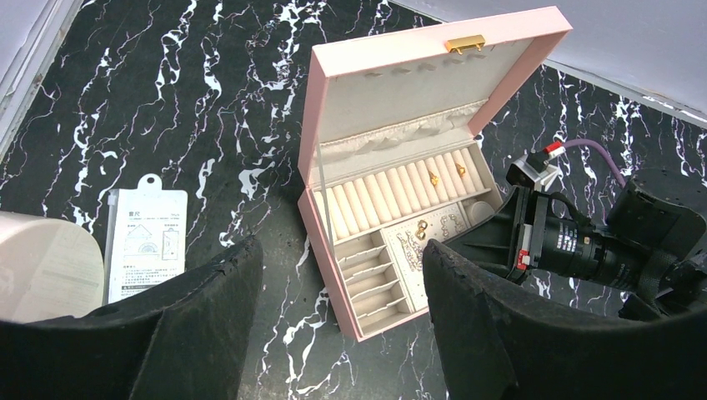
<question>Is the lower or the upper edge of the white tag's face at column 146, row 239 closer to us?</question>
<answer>the lower edge</answer>
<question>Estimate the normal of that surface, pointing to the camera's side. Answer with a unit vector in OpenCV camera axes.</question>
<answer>(0.26, -0.26, -0.93)</answer>
